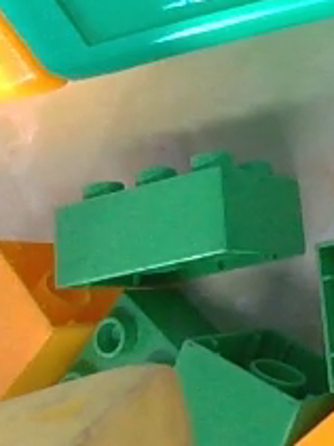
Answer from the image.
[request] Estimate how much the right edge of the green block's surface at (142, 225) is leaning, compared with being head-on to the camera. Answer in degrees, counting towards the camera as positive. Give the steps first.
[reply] Normal (right, down, forward): x=-0.65, y=-0.08, z=-0.76
Result: 42
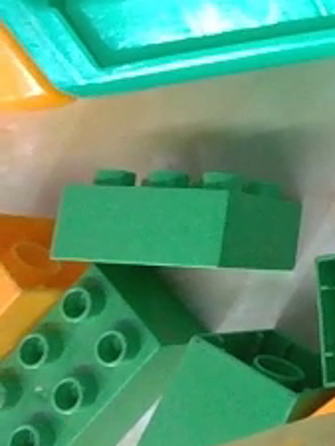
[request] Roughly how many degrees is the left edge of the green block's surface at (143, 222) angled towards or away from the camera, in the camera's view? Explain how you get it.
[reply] Normal (right, down, forward): x=-0.64, y=-0.11, z=-0.76
Result: 41° away
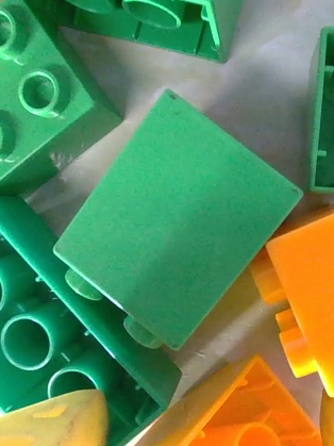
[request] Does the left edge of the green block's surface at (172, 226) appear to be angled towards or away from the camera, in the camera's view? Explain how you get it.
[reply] Normal (right, down, forward): x=-0.21, y=0.04, z=-0.98
Result: away
